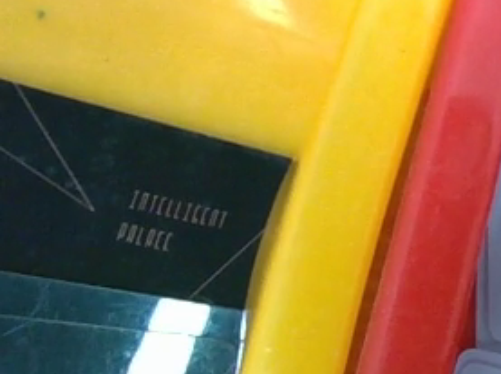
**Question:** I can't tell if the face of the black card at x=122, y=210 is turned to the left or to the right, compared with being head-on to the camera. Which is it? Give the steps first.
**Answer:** Normal (right, down, forward): [-0.10, -0.18, -0.98]
Result: left

